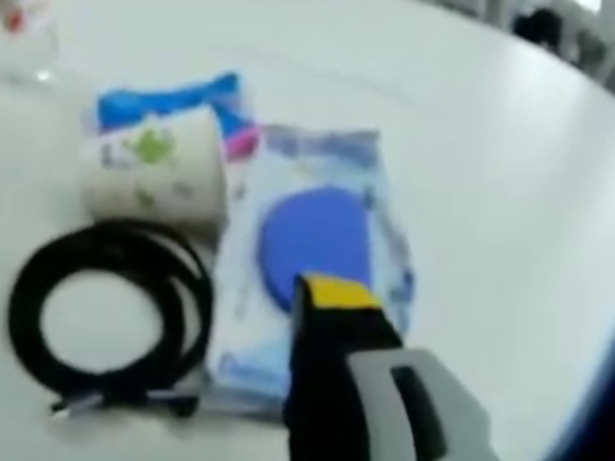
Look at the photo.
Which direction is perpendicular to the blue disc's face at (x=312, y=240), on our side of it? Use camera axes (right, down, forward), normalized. [0.30, -0.64, -0.71]
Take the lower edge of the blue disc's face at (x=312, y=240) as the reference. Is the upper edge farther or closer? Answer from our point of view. farther
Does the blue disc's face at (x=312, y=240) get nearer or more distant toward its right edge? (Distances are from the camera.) more distant
